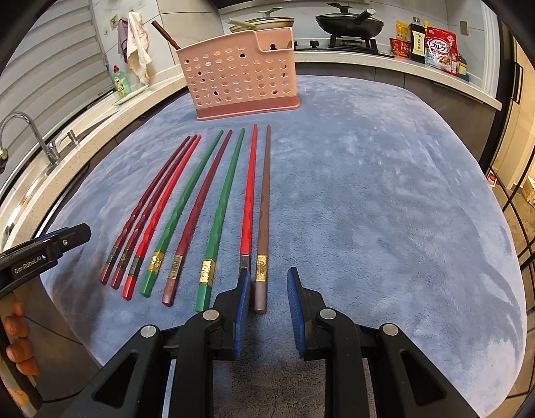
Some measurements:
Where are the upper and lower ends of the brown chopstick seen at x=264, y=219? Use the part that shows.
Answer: x=269, y=125 and x=259, y=314
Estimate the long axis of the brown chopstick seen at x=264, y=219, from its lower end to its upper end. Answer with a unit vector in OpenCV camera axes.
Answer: [0.03, -0.73, 0.68]
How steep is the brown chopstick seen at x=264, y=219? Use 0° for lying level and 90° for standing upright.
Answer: 1 degree
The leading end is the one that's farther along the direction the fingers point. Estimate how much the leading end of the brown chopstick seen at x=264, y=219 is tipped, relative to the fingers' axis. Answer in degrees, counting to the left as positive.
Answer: -2
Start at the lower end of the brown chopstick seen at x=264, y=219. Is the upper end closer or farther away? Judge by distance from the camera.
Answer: farther away
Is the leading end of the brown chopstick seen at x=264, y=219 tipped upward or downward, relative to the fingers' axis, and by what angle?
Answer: up by 37 degrees
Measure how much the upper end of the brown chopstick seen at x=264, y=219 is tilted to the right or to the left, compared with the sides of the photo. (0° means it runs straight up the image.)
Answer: right by 3 degrees
